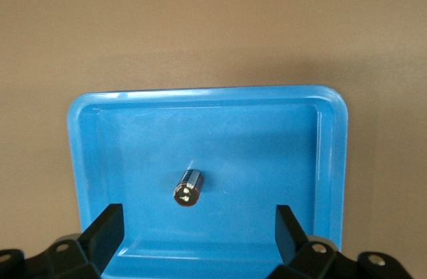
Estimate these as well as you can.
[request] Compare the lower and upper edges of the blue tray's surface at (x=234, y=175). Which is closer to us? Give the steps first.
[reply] Normal (right, down, forward): x=-0.09, y=0.23, z=-0.97
Result: upper
